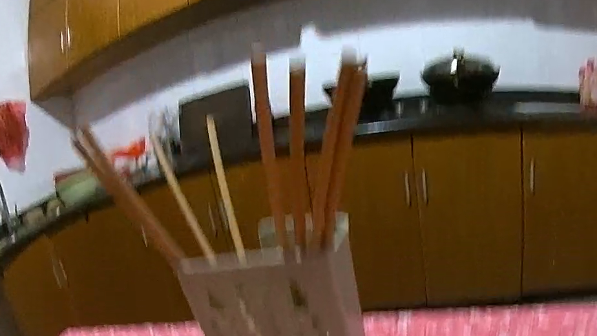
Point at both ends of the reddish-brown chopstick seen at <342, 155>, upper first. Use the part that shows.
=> <364, 64> and <324, 248>
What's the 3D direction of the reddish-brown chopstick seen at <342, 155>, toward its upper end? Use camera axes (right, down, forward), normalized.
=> x=0.09, y=-0.84, z=-0.53
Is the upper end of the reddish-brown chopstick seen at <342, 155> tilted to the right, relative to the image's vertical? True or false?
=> true
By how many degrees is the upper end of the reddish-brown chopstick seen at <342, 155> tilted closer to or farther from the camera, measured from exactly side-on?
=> closer by 31°
